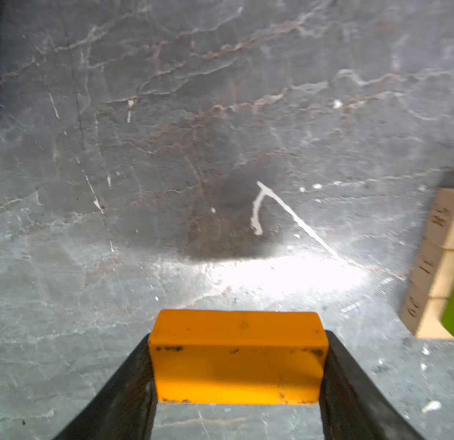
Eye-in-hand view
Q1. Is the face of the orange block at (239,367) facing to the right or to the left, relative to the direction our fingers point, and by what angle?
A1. Left by 1 degree

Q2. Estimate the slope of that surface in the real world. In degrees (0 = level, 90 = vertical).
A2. 3 degrees

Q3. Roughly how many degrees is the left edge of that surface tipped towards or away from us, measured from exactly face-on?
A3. 0 degrees

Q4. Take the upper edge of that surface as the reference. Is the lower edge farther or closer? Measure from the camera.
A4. Farther

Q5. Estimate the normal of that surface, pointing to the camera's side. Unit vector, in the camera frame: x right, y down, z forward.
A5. (-0.05, 0.36, -0.93)

